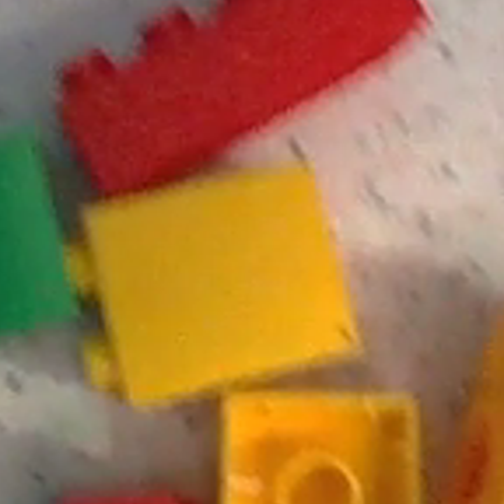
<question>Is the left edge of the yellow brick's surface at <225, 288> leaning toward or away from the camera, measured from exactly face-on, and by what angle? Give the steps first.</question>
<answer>Normal (right, down, forward): x=0.10, y=-0.06, z=-0.99
Result: 5° toward</answer>
